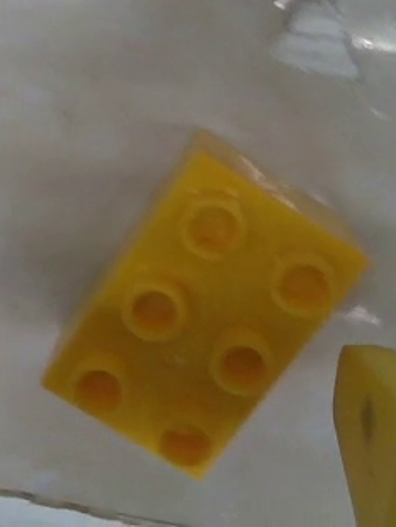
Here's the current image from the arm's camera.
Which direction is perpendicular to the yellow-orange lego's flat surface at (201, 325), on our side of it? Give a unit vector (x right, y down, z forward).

[-0.02, 0.35, -0.94]

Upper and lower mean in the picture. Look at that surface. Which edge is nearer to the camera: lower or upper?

upper

